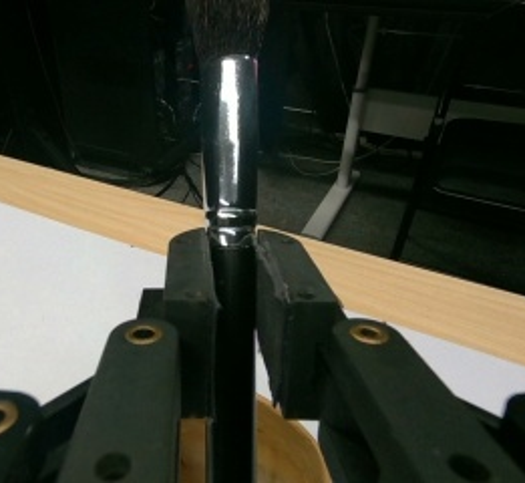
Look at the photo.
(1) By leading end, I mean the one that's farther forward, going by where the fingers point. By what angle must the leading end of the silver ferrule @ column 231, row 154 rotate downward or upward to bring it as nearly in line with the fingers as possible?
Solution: Turn it down by 75 deg.
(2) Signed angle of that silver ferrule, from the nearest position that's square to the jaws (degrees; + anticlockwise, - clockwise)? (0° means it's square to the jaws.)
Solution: 1
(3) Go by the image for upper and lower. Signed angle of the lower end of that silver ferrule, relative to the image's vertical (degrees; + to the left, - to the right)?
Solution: 0
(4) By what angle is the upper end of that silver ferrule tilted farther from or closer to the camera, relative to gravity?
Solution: Farther by 32 deg.
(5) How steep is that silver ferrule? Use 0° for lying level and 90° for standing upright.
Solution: 58 deg.
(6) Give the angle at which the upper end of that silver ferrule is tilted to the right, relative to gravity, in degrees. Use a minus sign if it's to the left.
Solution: -4
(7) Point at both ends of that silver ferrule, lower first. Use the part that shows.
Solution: column 231, row 246 and column 230, row 55
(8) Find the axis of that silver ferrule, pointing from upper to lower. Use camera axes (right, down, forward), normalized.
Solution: [0.00, 1.00, 0.05]
